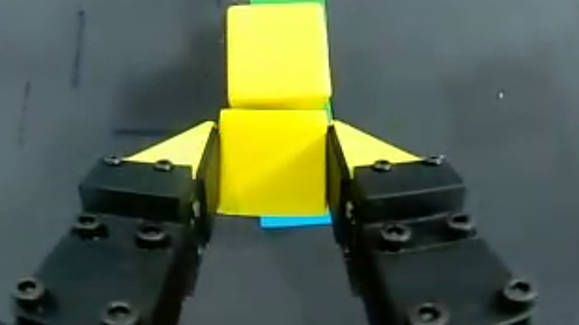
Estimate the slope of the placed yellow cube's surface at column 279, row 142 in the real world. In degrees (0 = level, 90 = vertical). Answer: 7 degrees
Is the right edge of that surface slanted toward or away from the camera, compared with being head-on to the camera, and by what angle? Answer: away from the camera by 3 degrees
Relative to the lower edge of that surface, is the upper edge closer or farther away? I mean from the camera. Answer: farther away
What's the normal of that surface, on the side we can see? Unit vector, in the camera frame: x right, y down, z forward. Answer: [0.07, -0.19, -0.98]
